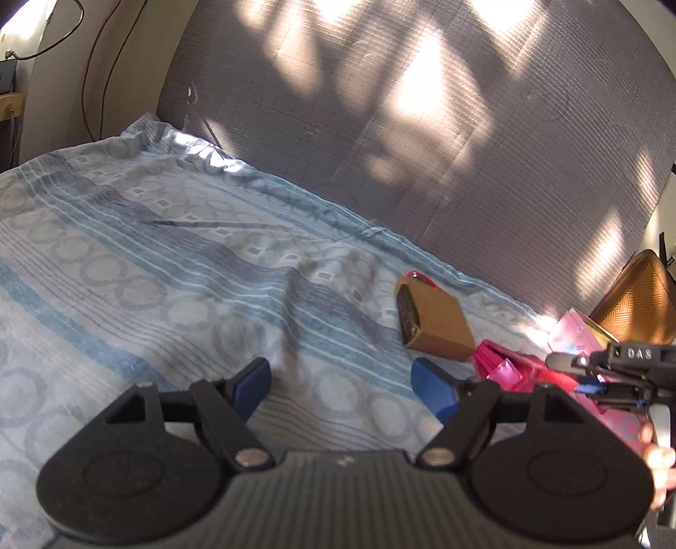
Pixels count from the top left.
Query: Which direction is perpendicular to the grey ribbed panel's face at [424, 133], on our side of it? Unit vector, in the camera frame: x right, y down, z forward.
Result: (-0.12, 0.47, -0.87)
